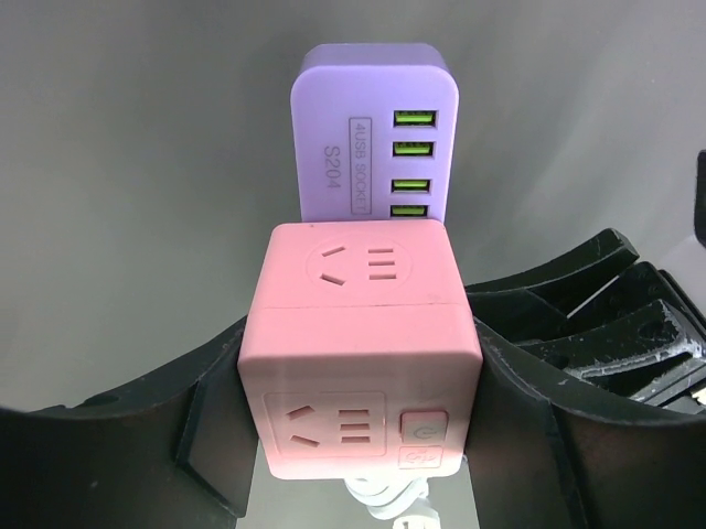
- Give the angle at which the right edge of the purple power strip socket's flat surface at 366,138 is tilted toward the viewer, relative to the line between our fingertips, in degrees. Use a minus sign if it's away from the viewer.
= -3
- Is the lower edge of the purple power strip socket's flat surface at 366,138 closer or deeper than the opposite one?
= Deeper.
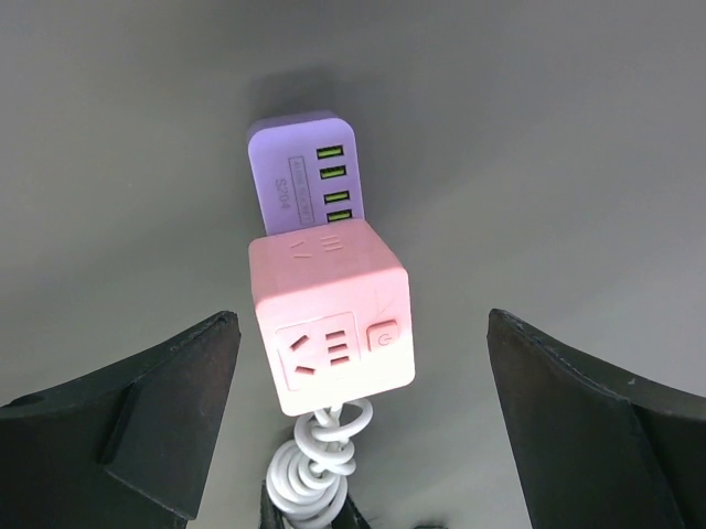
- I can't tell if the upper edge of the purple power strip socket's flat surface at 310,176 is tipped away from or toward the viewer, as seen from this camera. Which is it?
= Toward.
